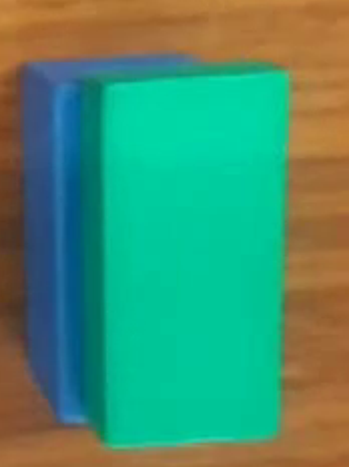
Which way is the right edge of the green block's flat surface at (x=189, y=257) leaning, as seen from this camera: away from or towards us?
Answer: away
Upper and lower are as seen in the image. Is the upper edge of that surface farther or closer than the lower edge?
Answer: closer
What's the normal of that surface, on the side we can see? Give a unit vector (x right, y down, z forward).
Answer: x=0.23, y=0.21, z=-0.95
